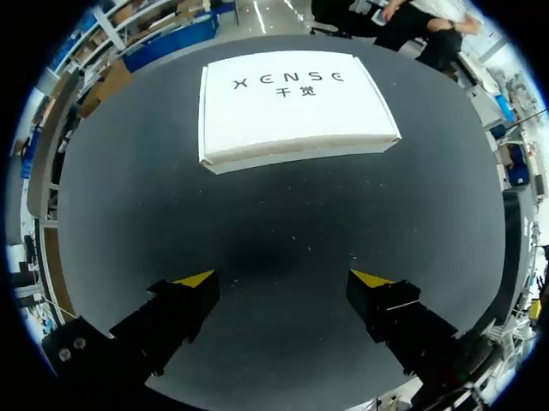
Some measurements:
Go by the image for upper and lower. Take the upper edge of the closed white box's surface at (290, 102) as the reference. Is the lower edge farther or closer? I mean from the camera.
Closer.
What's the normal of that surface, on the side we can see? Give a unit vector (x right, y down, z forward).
(0.02, -0.12, -0.99)
